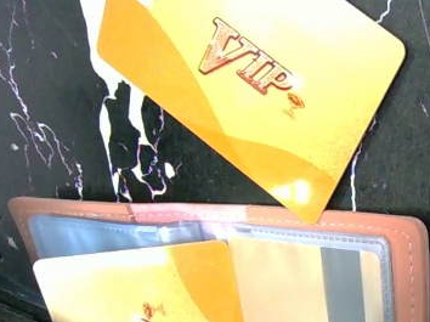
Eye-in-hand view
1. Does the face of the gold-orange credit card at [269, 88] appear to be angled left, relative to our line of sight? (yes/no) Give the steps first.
Normal (right, down, forward): [-0.67, 0.13, -0.73]
Result: yes
